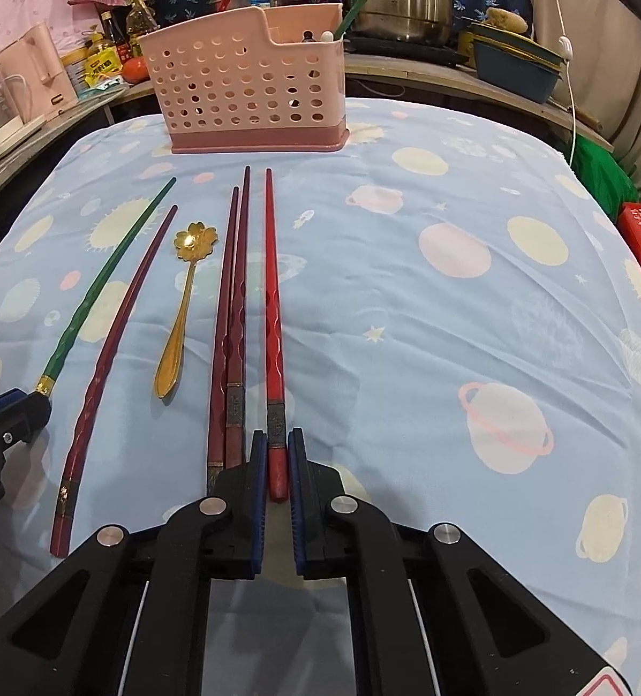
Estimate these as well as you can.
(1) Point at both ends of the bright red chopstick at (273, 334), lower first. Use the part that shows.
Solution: (279, 501) and (268, 168)
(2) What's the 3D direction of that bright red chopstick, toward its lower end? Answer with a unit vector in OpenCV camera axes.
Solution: [0.10, 0.83, -0.55]
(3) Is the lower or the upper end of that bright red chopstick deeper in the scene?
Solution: the upper end
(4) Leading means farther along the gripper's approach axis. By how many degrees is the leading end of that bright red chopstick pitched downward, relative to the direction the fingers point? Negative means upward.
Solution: -43
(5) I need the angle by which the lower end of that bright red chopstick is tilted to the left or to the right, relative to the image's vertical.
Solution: 2° to the right
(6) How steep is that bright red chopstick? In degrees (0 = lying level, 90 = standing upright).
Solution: 1°
